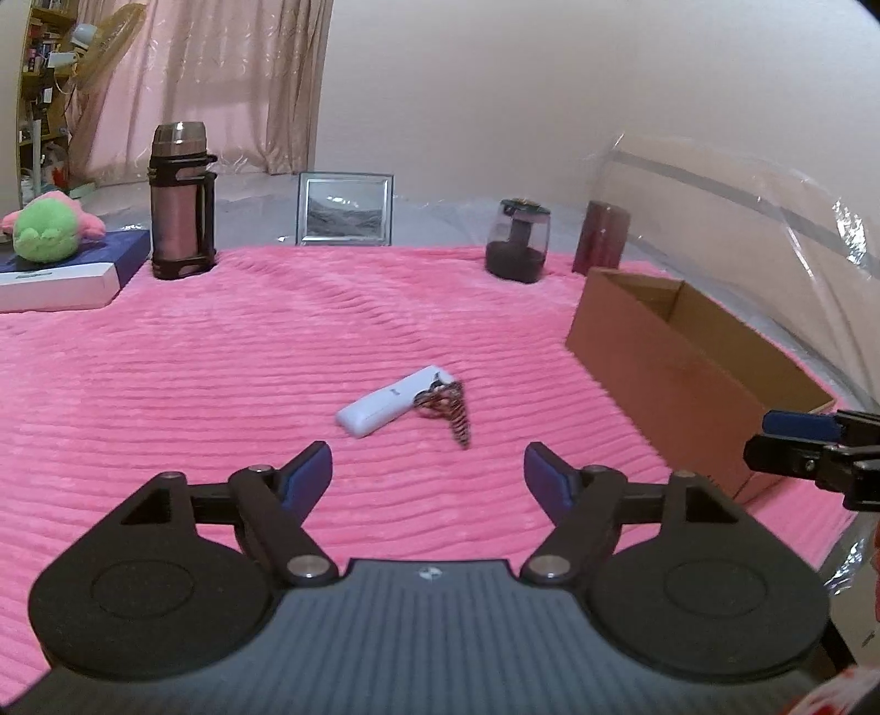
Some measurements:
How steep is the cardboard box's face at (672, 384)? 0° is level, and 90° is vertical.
90 degrees
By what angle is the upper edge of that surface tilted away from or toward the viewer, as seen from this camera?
toward the viewer by 7 degrees
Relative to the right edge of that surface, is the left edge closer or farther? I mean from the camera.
farther
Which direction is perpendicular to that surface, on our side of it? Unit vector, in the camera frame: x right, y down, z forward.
(-0.95, 0.05, -0.31)
